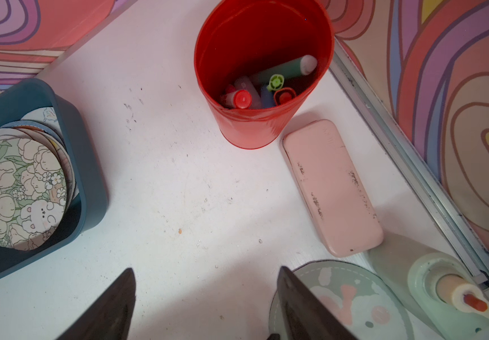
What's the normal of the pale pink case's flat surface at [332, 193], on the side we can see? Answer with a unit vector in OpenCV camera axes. (0.06, -0.09, -0.99)
